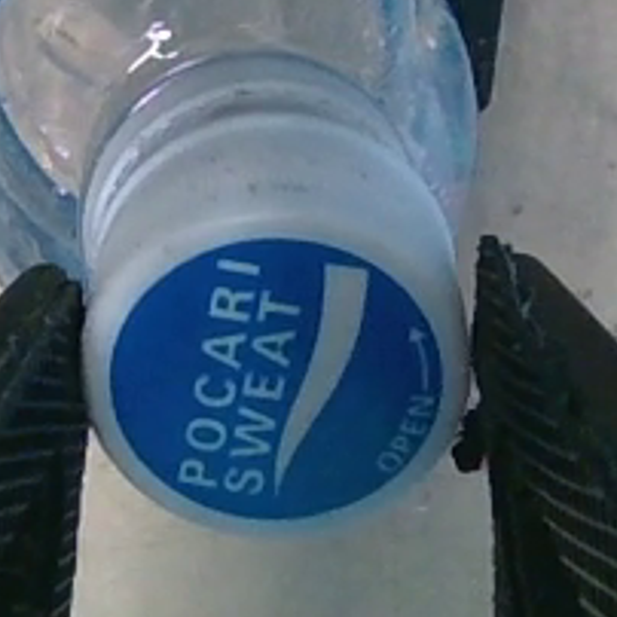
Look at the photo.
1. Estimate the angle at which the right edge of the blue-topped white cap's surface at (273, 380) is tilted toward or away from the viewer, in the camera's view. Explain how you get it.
Normal (right, down, forward): [0.13, 0.53, -0.84]
Result: 8 deg away
